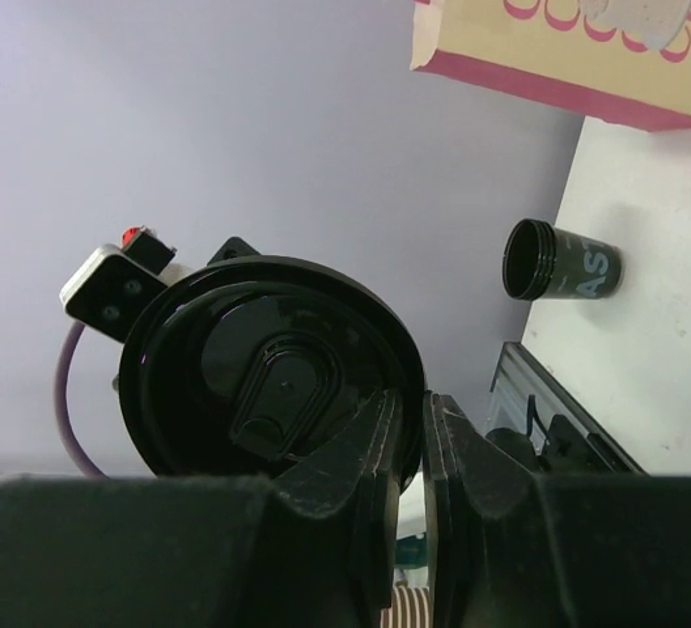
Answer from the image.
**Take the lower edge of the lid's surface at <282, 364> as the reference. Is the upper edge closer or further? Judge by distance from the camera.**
closer

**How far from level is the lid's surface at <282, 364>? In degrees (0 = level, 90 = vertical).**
73 degrees

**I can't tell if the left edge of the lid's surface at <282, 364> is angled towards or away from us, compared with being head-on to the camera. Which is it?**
away from us

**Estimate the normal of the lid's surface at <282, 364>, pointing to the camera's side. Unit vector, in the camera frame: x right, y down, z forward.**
x=-0.23, y=0.35, z=-0.91

